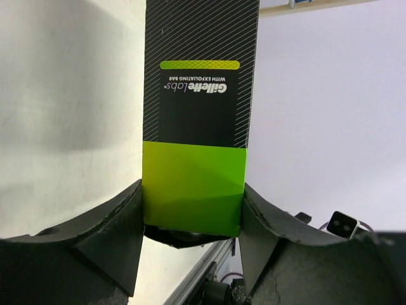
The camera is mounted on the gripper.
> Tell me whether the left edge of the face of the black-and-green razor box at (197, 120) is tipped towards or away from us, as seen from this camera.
Away
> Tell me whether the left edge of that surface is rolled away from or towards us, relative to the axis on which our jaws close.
Away
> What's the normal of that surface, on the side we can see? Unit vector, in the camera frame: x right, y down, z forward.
[-0.18, 0.09, -0.98]
